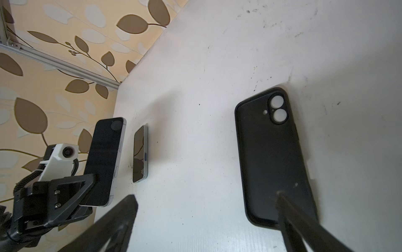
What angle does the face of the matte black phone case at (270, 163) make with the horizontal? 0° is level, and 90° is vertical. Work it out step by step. Normal (right, down, forward): x=-0.71, y=-0.21, z=-0.67
Up: x=-0.70, y=-0.21, z=-0.68
Result: 1 degree
